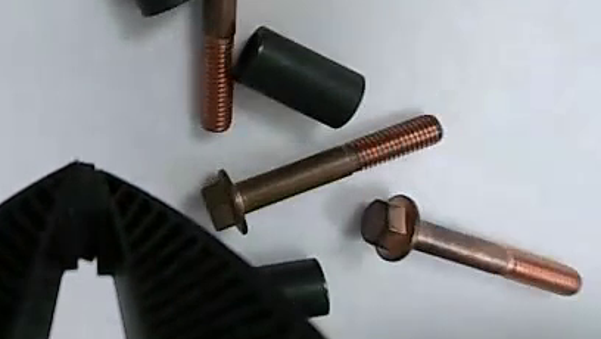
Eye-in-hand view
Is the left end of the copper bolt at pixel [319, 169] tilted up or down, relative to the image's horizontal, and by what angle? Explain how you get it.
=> Ends: left [207, 210]; right [440, 125]
Result: Down by 20 degrees
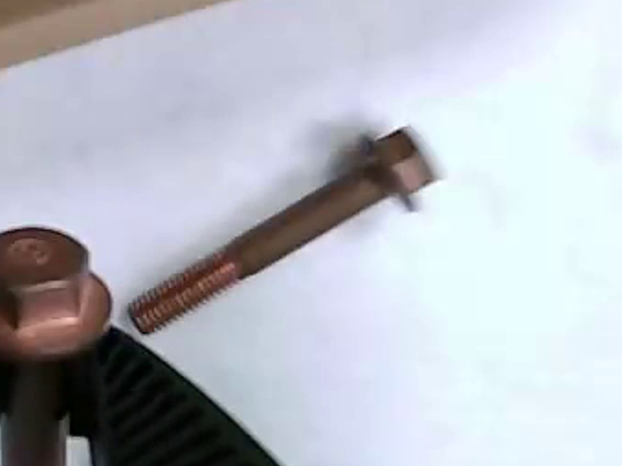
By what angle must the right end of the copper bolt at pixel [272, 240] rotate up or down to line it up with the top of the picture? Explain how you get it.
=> Ends: right [423, 152]; left [133, 321]
Result: Turn it down by 30 degrees
